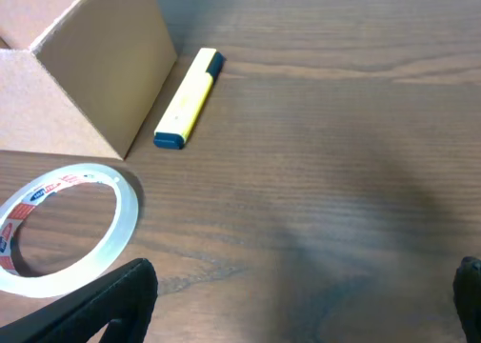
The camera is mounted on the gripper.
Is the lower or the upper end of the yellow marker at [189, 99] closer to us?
the lower end
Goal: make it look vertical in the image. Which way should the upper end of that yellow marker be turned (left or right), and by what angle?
turn it left by 28°
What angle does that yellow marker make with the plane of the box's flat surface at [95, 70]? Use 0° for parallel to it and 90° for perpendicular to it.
0°
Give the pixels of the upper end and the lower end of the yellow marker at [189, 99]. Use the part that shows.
[216, 49] and [163, 148]
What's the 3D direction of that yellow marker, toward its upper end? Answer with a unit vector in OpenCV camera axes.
[0.27, -0.82, 0.49]
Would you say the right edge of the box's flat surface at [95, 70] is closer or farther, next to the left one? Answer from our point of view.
farther
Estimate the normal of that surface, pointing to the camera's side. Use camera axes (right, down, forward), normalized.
[0.95, 0.13, -0.30]
